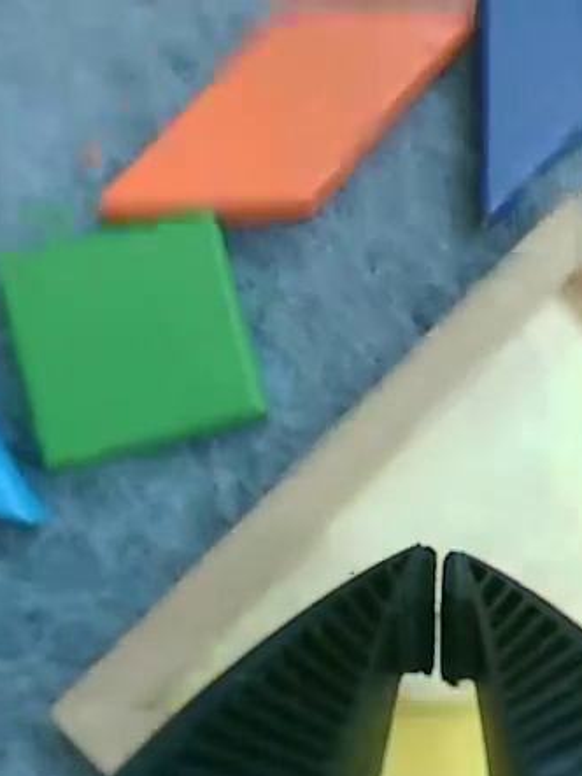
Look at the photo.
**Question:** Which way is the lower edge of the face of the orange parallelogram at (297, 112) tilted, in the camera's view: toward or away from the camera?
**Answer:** Toward the camera.

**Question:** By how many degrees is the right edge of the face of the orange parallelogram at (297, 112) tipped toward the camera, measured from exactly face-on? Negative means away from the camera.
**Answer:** 6

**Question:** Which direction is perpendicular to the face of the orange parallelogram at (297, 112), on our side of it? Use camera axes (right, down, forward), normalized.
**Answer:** [-0.12, -0.18, -0.98]

